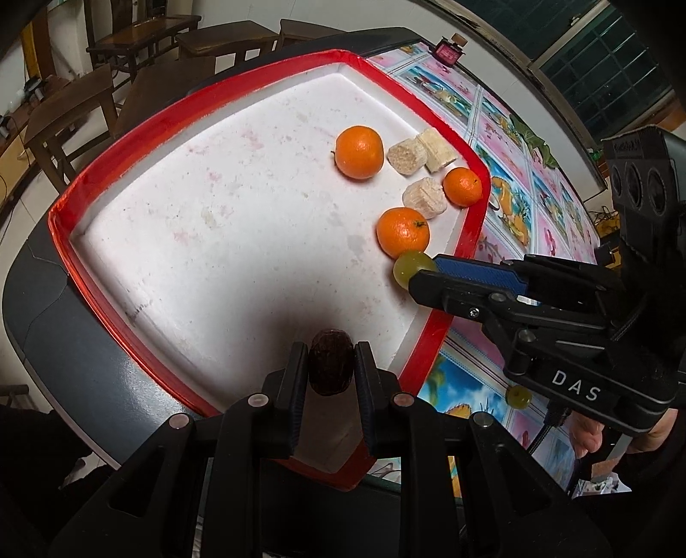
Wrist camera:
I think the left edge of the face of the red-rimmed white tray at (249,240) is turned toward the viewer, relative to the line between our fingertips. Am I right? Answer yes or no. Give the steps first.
Normal (right, down, forward): (0.40, -0.28, -0.87)
Line between the fingertips: (1.00, 0.01, 0.06)
Result: Yes.

